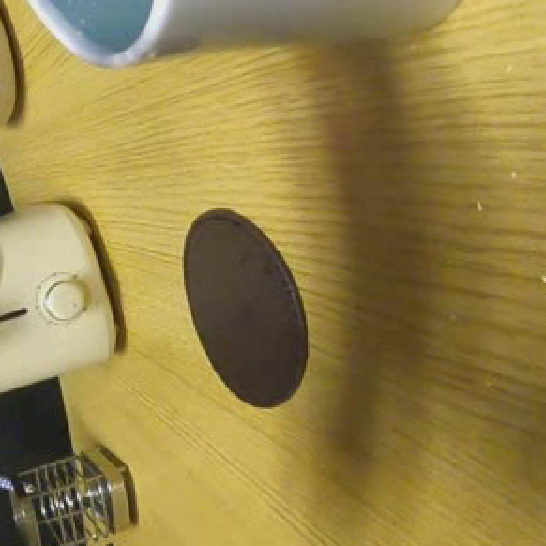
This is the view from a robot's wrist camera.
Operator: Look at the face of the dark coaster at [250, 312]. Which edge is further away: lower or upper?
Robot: lower
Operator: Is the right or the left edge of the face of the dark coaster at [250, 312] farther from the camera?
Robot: left
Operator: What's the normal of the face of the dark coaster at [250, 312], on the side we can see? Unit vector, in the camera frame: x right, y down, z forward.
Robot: [-0.73, 0.29, -0.61]
